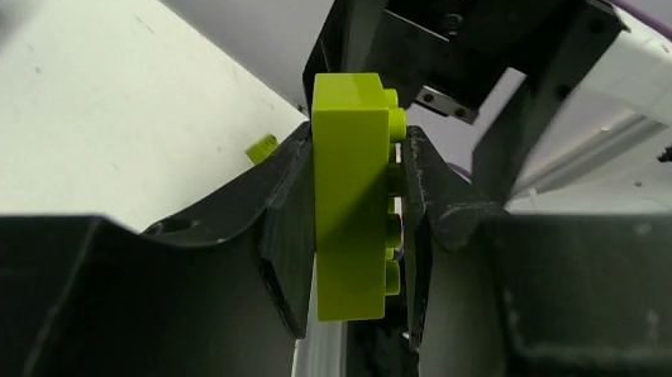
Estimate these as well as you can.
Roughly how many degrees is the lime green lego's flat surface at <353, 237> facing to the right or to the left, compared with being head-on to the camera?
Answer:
4° right
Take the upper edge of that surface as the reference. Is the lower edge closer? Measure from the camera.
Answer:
nope
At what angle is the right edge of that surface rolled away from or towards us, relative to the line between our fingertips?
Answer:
6° away
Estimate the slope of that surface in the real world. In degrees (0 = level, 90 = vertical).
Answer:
76°
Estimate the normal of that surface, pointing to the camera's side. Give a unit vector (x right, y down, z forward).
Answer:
(0.02, 0.49, -0.87)
